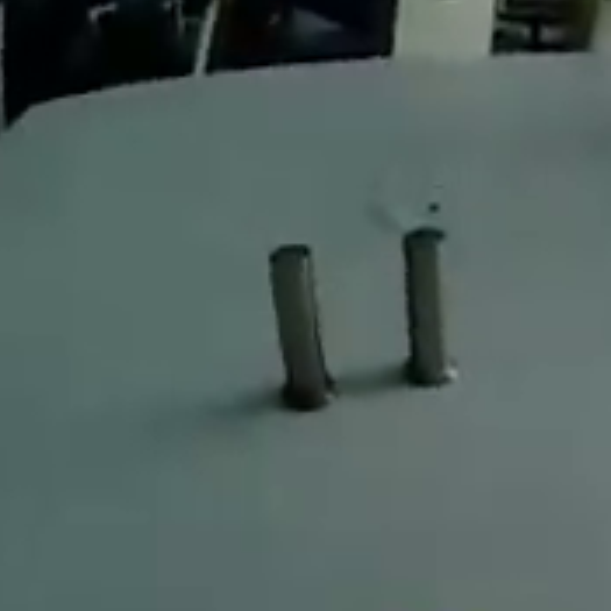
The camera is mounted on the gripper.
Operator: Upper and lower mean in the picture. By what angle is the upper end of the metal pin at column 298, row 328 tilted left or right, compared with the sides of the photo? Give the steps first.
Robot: Ends: upper column 287, row 245; lower column 313, row 410
Result: left by 9°
